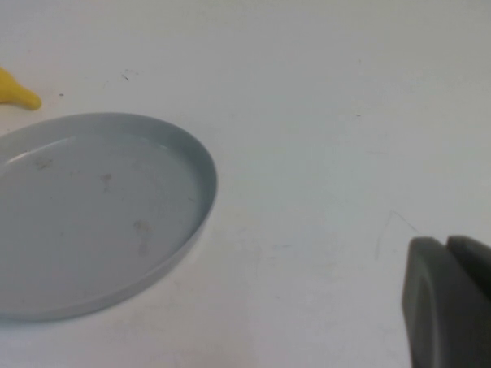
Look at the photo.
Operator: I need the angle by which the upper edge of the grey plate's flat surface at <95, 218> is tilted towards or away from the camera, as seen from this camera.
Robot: away from the camera by 47°
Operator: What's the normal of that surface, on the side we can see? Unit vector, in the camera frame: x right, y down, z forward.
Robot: (-0.02, -0.76, -0.65)
